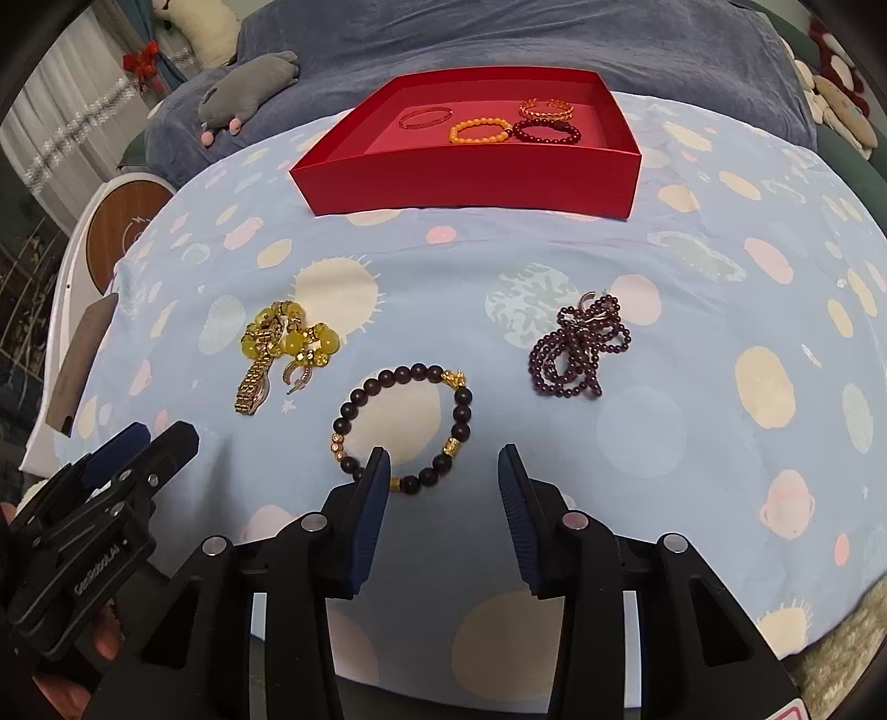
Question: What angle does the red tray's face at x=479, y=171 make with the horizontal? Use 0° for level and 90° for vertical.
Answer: 89 degrees

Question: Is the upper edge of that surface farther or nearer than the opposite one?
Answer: nearer

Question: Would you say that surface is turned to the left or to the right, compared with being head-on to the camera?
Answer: left

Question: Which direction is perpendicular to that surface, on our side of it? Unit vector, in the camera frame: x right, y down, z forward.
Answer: [-0.23, 0.88, -0.42]

